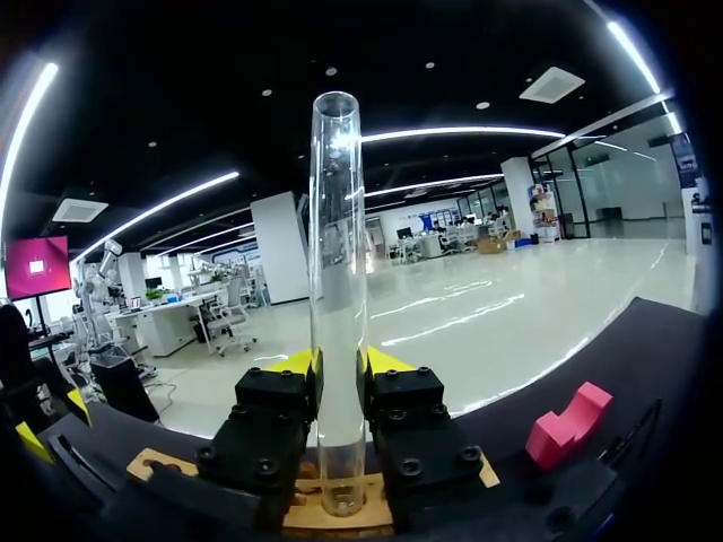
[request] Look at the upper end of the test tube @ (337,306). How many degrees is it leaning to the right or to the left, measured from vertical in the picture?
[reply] 1 degree left
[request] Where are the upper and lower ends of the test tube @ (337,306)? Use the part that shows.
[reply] (336,91) and (343,515)
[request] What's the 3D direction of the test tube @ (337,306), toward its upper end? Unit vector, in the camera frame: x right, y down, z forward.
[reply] (-0.02, -1.00, 0.05)
